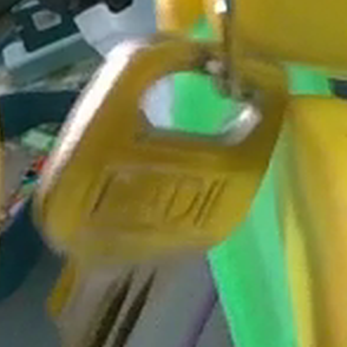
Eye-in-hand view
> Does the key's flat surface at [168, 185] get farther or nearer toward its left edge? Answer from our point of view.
nearer
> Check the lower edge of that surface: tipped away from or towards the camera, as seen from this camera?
away from the camera
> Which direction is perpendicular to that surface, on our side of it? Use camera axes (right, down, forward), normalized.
[0.29, 0.59, -0.75]
